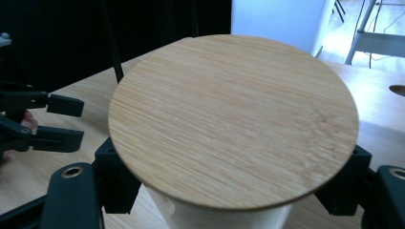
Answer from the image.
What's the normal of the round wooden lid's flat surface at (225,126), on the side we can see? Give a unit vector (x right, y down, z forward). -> x=-0.04, y=-0.68, z=-0.74
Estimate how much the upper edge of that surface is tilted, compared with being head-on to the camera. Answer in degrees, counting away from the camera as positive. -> 39
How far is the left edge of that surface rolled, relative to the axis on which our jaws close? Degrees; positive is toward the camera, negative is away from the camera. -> -3
